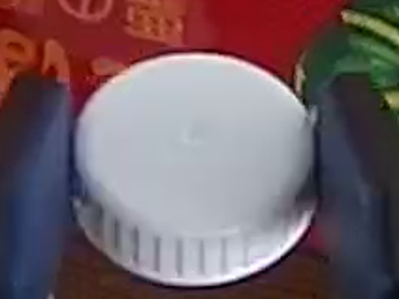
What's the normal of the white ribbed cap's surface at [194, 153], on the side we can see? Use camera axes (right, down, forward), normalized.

x=0.02, y=-0.65, z=-0.76

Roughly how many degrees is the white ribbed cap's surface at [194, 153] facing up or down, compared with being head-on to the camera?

Up by 41°

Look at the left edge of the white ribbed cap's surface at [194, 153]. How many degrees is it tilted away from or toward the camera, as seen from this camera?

Toward by 1°

